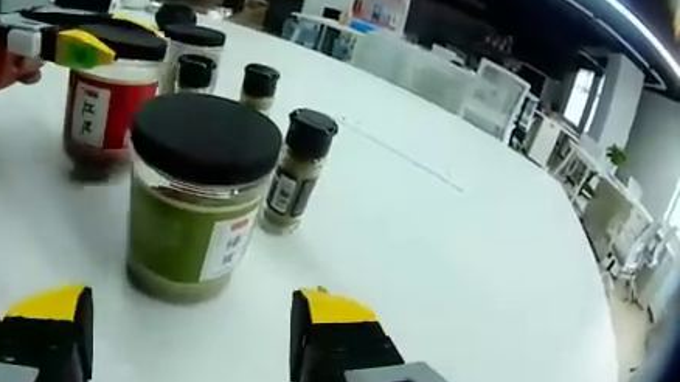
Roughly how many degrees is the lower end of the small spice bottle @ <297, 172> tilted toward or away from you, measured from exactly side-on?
28° away from me
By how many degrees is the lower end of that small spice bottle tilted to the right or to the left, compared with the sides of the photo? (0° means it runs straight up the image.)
19° to the left
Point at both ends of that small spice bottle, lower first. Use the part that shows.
<275, 232> and <317, 112>
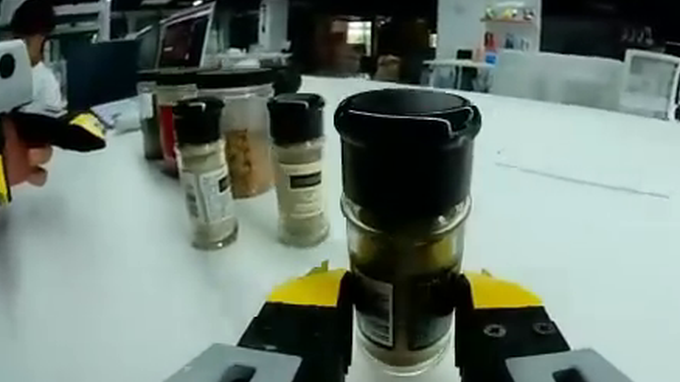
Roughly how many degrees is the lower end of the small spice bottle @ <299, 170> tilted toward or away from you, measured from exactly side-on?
19° away from me
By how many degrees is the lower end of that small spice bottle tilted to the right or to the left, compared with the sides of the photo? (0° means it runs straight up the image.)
3° to the right
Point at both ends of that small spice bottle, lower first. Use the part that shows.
<305, 246> and <296, 94>
